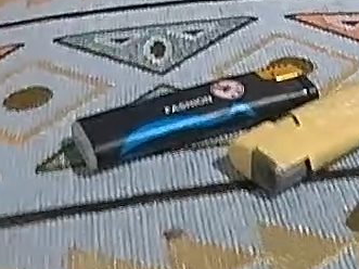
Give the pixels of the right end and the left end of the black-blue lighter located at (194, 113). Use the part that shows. (314, 80) and (76, 152)
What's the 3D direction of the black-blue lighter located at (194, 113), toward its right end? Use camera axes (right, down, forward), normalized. [0.90, -0.28, 0.32]
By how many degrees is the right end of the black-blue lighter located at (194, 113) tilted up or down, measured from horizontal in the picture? Up by 17°.
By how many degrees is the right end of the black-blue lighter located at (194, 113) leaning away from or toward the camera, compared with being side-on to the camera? Away by 21°.
